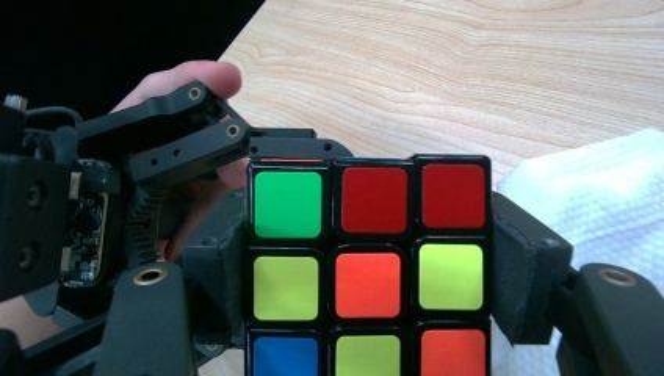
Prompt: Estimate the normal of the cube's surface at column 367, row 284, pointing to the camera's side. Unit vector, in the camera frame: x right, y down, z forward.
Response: [0.10, 0.00, -1.00]

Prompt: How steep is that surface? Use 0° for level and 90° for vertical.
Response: 46°

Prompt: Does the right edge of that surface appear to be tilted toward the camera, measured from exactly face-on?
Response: no

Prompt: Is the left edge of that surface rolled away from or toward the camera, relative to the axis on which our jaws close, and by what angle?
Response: 5° toward

